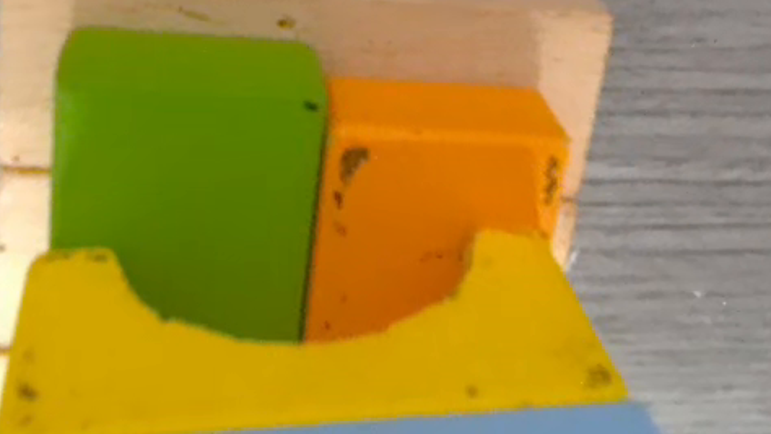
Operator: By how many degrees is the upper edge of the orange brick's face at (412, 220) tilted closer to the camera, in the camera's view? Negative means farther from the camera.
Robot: 28
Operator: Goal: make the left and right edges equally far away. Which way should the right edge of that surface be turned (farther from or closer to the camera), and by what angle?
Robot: turn it closer to the camera by 11 deg
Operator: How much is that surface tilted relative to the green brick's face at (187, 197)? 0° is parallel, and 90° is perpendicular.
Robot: 2 deg
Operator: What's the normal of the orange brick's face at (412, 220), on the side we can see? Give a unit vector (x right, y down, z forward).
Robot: [0.15, 0.46, -0.88]
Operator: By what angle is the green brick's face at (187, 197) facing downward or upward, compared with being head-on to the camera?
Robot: down by 27 deg
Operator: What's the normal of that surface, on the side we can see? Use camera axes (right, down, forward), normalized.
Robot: [0.11, 0.47, -0.88]
